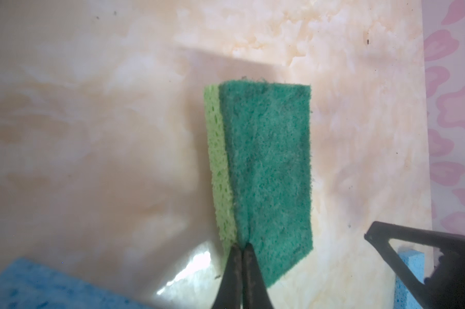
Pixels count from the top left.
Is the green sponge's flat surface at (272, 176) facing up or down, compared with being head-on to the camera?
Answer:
down
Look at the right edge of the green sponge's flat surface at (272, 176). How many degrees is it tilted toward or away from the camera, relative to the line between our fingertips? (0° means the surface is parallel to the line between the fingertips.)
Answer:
34° away
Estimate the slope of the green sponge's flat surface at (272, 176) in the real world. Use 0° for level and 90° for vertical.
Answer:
6°
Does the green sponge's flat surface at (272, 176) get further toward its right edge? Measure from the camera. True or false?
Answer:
true
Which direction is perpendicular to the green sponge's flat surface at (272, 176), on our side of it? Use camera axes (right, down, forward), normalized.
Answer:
[0.53, 0.07, -0.84]
